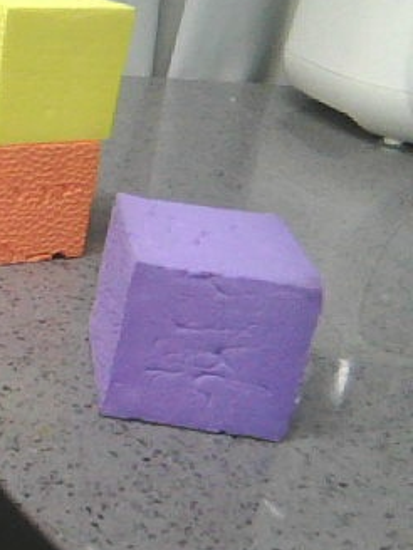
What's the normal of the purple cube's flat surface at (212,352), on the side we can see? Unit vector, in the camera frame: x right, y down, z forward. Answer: x=0.18, y=0.43, z=-0.88
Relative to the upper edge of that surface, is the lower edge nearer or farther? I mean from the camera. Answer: farther
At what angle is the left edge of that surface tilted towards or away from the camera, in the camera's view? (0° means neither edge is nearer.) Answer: towards by 12°
